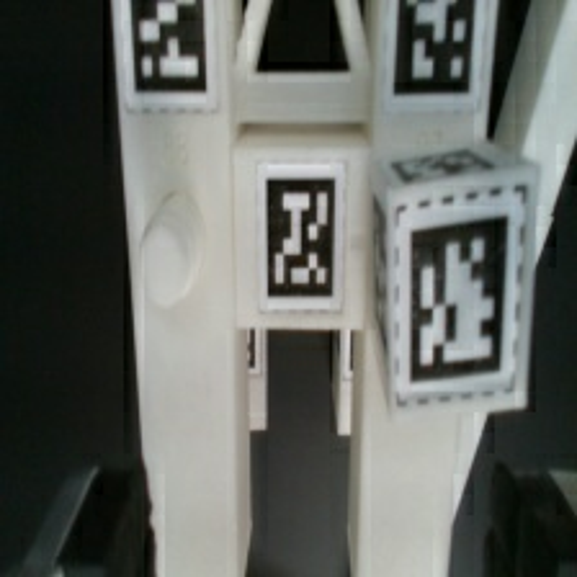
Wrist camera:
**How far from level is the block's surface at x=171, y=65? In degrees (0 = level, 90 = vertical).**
2°

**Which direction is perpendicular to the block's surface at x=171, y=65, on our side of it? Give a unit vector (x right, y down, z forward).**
x=-0.07, y=0.34, z=-0.94

